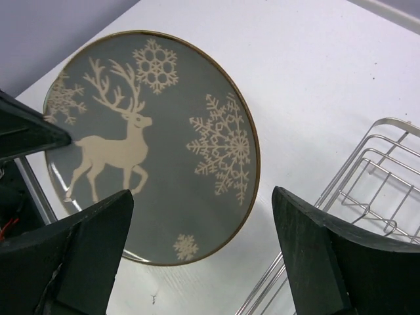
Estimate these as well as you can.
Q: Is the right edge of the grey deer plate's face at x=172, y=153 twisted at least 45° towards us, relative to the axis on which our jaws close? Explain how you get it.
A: Normal (right, down, forward): [-0.50, 0.13, -0.86]
Line between the fingertips: [1.00, -0.01, -0.01]
Result: No.
